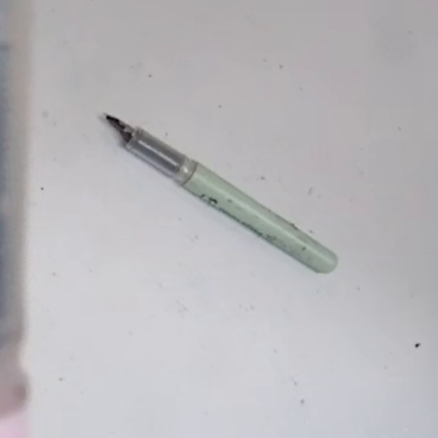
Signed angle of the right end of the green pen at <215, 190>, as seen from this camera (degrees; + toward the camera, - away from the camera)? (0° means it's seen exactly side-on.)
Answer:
-16
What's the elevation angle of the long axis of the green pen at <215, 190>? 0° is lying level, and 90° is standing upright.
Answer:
0 degrees
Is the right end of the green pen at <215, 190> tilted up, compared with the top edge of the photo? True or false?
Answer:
false
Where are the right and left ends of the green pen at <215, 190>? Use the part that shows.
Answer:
<334, 268> and <103, 118>
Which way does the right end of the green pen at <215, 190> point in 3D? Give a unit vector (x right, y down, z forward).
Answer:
(0.80, 0.52, 0.29)
